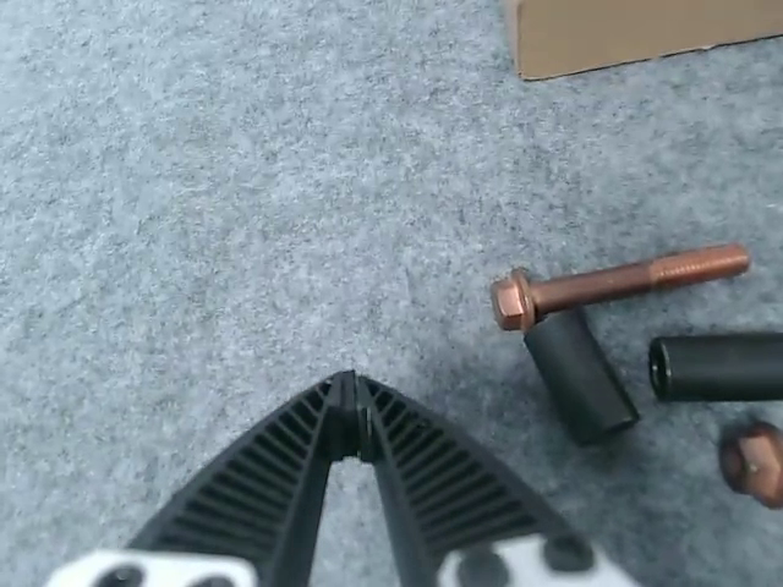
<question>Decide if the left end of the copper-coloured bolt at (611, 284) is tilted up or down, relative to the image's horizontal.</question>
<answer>down</answer>
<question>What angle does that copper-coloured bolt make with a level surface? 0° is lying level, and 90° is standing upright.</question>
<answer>6 deg</answer>
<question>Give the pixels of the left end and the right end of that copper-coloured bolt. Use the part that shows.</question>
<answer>(493, 308) and (749, 255)</answer>
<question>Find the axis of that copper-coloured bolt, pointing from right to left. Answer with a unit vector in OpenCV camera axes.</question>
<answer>(-0.98, 0.20, 0.00)</answer>
